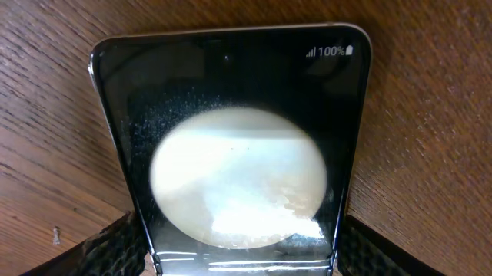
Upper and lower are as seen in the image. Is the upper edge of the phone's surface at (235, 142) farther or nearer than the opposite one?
nearer
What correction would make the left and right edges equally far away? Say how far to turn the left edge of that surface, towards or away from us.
turn it 4° towards us
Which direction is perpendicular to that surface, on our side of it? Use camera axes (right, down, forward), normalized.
[-0.03, 0.37, -0.93]
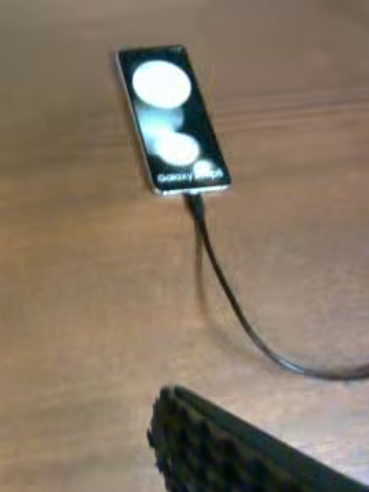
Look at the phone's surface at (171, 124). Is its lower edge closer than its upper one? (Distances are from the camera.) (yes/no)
yes
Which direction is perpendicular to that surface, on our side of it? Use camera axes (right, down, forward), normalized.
[0.42, -0.36, -0.83]
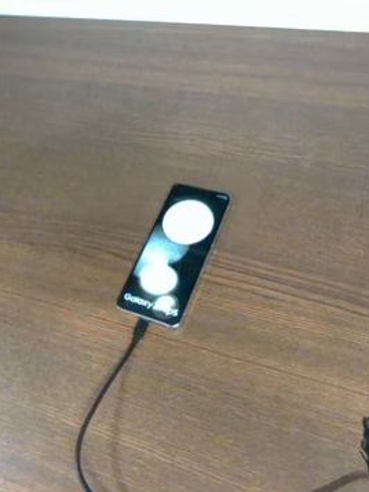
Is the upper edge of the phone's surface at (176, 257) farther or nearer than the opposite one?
farther
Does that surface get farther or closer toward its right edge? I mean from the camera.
closer
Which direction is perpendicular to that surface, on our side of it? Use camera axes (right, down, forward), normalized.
[-0.13, -0.51, -0.85]
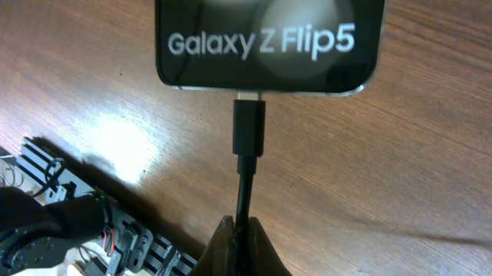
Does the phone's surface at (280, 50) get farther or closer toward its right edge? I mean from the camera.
closer
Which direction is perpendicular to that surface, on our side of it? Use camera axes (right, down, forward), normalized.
[-0.34, 0.17, -0.92]
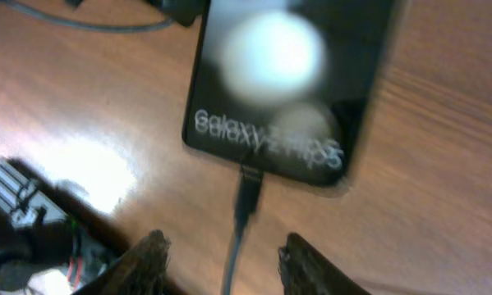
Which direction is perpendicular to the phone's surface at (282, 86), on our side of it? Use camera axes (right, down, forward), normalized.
[-0.26, 0.03, -0.96]
